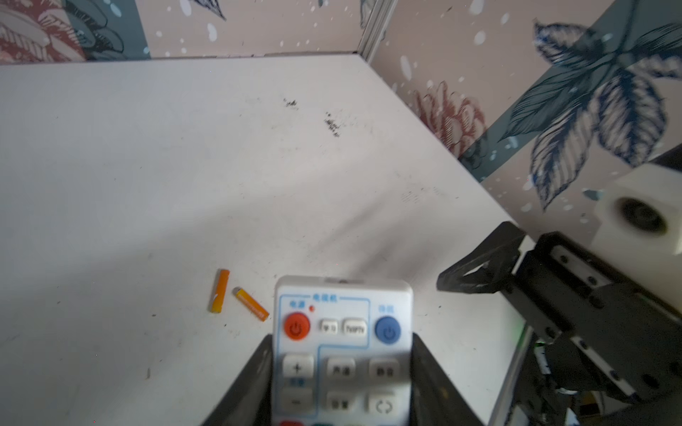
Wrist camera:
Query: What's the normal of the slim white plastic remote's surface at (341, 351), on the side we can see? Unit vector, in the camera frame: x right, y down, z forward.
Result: [0.01, -0.08, -1.00]
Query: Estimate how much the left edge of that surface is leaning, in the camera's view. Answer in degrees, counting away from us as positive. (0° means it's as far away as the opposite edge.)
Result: -1
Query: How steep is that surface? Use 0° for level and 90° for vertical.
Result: 35 deg.
